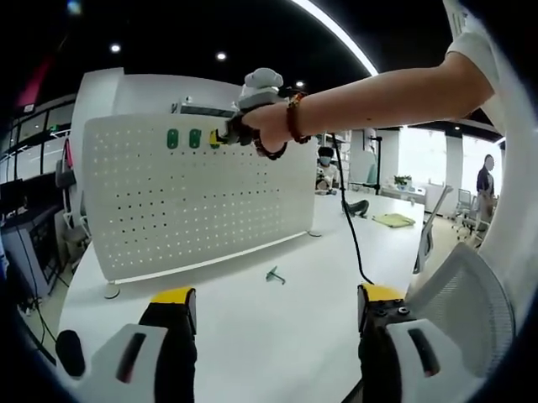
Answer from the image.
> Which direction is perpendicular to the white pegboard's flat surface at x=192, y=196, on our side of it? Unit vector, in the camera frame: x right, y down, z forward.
x=0.63, y=0.18, z=-0.76
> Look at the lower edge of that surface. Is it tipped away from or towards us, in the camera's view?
away
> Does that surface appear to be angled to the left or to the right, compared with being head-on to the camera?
right
